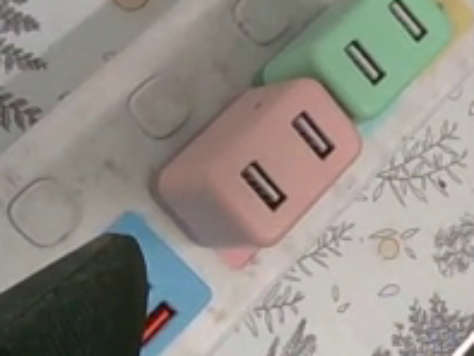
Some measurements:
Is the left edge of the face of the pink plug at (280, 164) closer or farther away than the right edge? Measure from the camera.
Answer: Closer.
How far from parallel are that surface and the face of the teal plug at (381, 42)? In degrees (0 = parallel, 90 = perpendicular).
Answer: 3°.
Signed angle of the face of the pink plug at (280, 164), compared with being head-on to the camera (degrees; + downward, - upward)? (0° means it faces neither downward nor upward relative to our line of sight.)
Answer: -5
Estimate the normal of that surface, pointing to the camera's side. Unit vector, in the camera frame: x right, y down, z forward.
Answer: [0.36, -0.06, -0.93]
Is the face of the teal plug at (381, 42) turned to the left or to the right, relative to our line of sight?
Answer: Right.
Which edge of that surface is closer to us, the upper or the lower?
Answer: Lower.
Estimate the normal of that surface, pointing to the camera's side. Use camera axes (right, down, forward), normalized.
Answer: [0.33, -0.10, -0.94]
